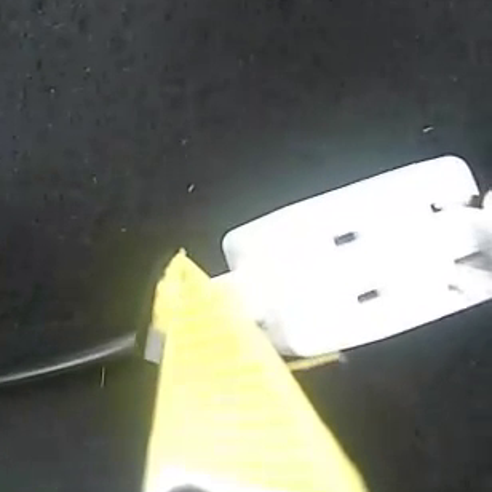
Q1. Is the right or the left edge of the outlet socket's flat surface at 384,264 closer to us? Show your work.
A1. Normal (right, down, forward): x=0.33, y=-0.10, z=-0.94
Result: Left

